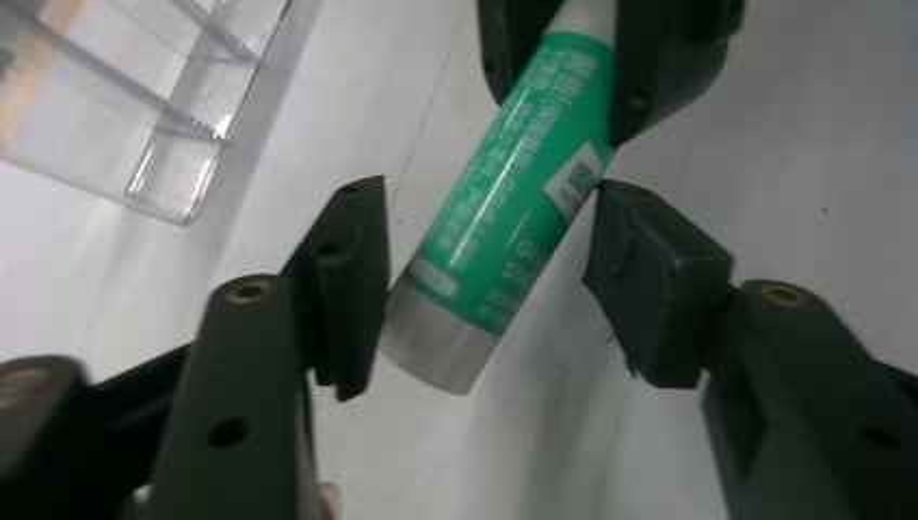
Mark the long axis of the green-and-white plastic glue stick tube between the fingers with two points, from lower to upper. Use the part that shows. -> (417,377) and (614,2)
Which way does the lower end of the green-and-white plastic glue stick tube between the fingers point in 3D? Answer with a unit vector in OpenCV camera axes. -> x=-0.46, y=0.89, z=0.01
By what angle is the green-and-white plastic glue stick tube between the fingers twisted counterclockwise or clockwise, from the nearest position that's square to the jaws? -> Clockwise by 29 deg.
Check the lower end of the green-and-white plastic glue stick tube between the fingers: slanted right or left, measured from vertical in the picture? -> Left.
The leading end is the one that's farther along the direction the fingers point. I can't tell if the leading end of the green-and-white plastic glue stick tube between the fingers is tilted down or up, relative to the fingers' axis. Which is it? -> Up.
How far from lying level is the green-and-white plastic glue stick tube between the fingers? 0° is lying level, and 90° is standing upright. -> 5 deg.
